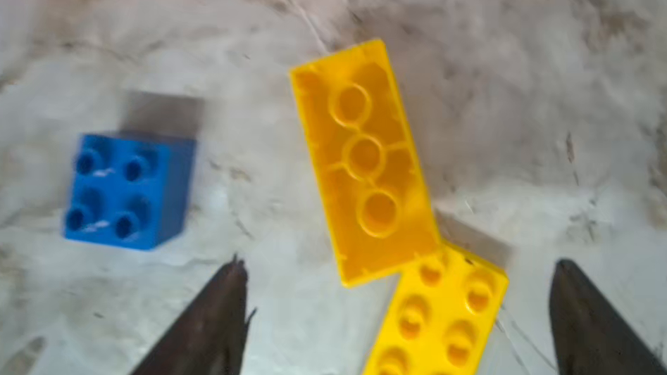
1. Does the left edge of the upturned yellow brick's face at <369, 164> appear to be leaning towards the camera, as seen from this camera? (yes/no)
no
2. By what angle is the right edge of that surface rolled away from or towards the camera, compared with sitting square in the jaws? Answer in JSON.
{"direction": "towards", "degrees": 7}
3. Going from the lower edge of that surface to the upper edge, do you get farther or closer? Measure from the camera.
closer
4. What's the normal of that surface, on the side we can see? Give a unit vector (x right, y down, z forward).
[-0.23, 0.19, -0.95]
